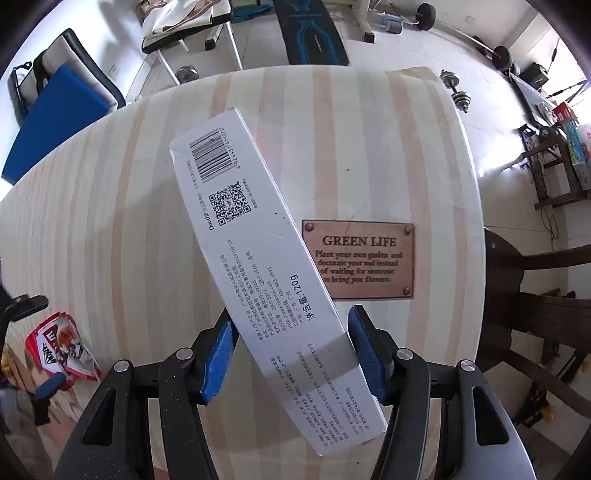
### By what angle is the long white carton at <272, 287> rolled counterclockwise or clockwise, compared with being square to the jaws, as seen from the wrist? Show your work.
Ends: upper <205, 118>; lower <354, 447>
Axis, lower to upper (right, down, forward): [-0.41, -0.91, 0.09]
Fingers: [0.00, -0.21, 0.98]
Result: 25° counterclockwise.

